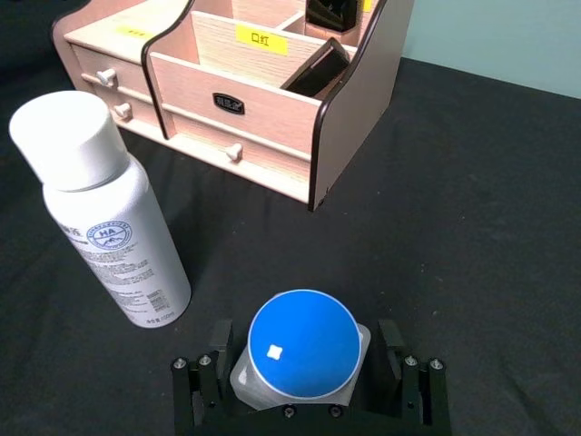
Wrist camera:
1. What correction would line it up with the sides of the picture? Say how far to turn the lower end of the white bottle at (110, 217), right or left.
Turn it 28° left
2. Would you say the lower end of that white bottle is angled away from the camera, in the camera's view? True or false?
True
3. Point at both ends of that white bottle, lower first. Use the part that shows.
(167, 324) and (46, 94)
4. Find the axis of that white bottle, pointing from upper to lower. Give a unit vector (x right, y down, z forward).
[0.02, 0.71, 0.70]
